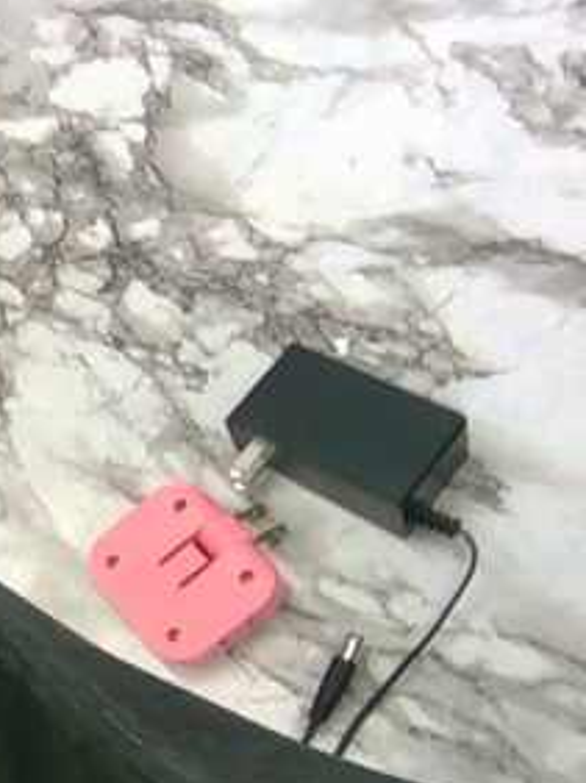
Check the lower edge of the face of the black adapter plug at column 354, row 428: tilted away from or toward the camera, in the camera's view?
Toward the camera.
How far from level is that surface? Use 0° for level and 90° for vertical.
3°.
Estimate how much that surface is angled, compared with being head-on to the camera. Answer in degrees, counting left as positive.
6
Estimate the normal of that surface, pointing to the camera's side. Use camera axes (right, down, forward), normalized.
x=-0.13, y=-0.49, z=-0.86
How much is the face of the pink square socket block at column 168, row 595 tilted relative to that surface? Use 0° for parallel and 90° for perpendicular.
7°.
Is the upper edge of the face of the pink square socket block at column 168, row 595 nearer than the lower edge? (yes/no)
No.
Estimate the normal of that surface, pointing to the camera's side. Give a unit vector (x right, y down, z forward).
x=-0.20, y=-0.40, z=-0.90
